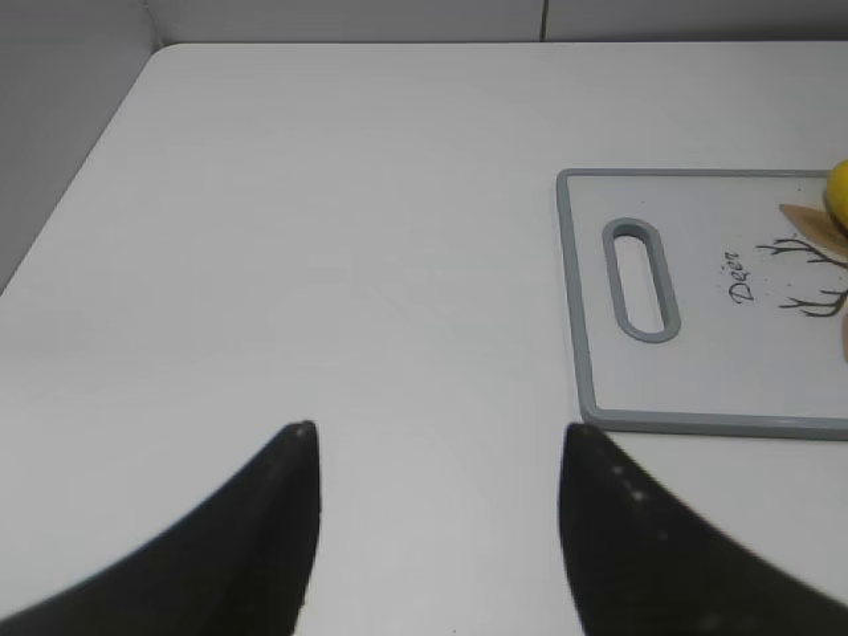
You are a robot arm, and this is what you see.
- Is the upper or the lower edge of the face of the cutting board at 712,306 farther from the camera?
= the upper edge
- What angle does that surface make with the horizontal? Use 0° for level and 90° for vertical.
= 1 degree
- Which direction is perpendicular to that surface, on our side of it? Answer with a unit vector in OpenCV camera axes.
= (-0.04, -0.62, -0.79)
